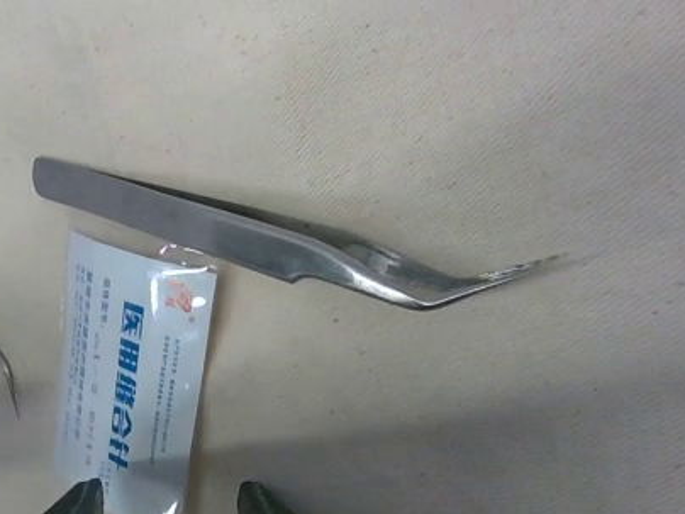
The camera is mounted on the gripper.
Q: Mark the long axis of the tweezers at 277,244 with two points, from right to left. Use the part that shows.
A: 534,319 and 32,175
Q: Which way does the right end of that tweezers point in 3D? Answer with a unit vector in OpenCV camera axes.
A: [0.88, 0.27, -0.39]
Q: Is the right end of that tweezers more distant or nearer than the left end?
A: nearer
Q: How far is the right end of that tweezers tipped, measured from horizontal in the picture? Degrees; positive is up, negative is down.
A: -16
